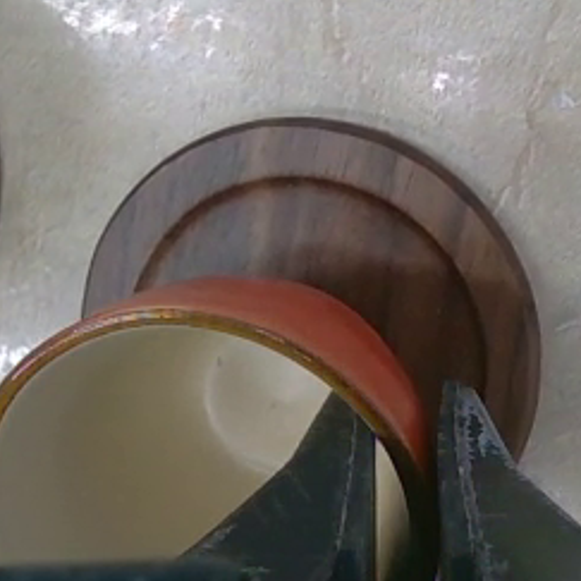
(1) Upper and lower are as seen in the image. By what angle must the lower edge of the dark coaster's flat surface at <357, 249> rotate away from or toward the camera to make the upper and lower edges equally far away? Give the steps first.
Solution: Normal (right, down, forward): x=-0.29, y=0.22, z=-0.93
Result: Turn it 10 degrees toward the camera
